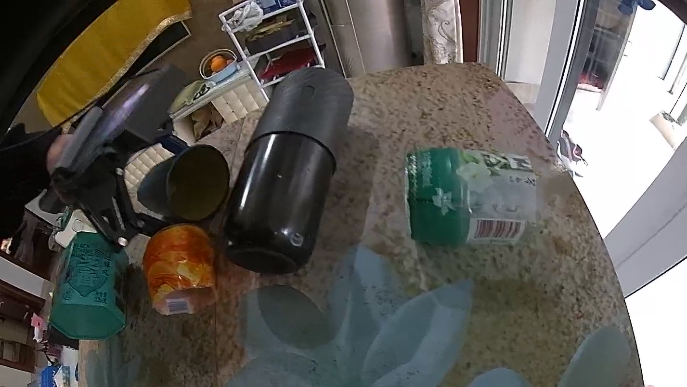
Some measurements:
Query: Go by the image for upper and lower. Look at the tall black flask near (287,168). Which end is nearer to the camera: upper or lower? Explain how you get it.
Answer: Ends: lower (261,273); upper (325,69)
Axis, upper to lower (right, down, forward): [-0.15, 0.86, -0.49]
Result: lower
